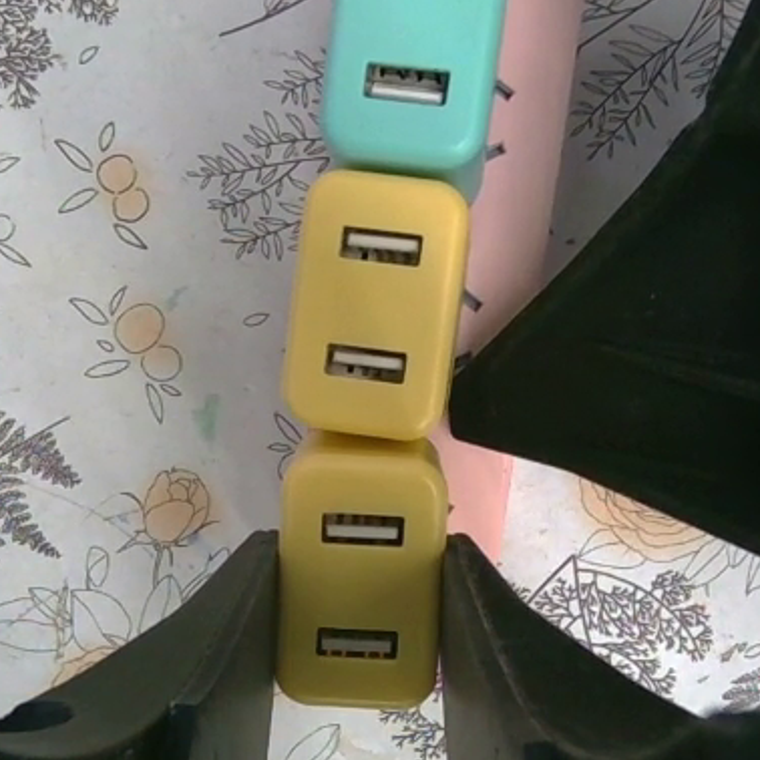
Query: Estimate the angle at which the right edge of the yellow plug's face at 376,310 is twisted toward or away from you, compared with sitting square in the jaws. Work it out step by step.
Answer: Normal (right, down, forward): (-0.05, 0.04, -1.00)
Line between the fingertips: (1.00, 0.00, 0.00)
Result: toward by 3°
